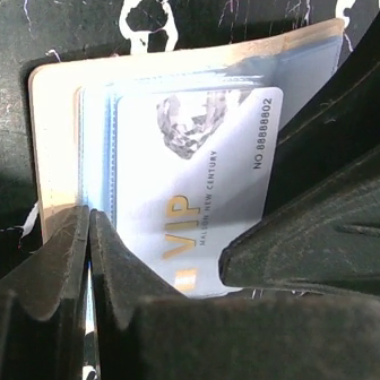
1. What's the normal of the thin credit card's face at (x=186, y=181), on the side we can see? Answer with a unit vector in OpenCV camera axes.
[0.31, 0.48, -0.82]
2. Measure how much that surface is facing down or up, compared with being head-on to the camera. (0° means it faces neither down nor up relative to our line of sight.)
down by 29°
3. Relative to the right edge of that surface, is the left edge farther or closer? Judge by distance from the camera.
closer
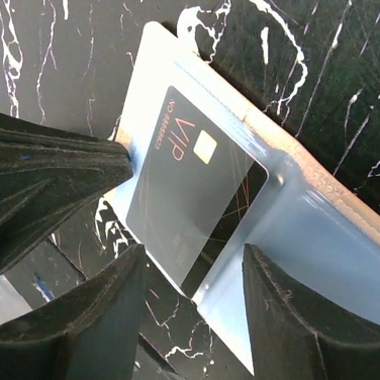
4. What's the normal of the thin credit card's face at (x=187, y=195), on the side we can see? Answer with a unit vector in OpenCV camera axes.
[-0.72, 0.27, -0.64]
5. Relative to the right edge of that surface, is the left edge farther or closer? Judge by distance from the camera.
farther
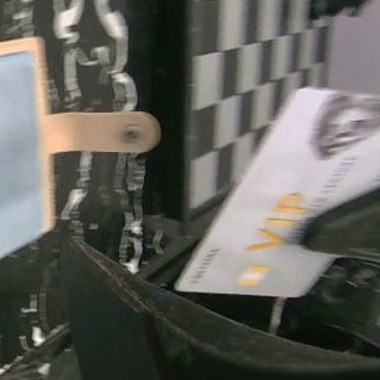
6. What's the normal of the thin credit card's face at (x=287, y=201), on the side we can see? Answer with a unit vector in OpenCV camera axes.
[0.38, 0.61, -0.70]
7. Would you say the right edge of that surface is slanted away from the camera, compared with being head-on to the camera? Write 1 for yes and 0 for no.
1
